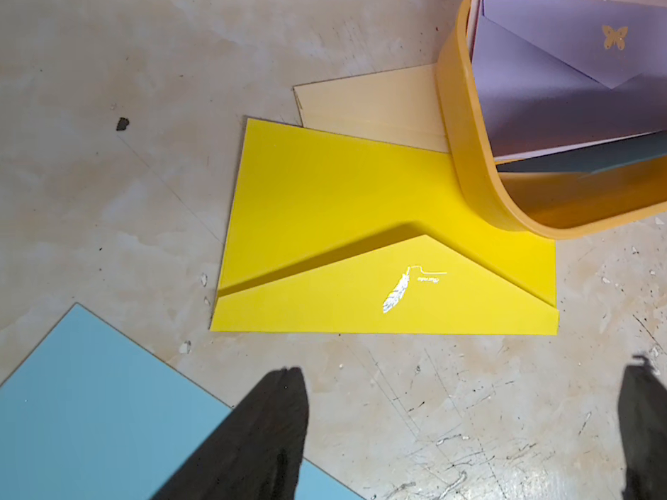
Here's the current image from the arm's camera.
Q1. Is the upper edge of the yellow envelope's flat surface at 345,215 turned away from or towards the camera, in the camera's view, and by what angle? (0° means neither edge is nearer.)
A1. Away from the camera by 8 deg

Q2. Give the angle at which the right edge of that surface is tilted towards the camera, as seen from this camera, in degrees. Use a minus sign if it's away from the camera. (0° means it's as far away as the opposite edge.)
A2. -13

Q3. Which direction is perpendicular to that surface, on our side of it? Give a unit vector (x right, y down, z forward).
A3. x=0.20, y=-0.08, z=-0.98

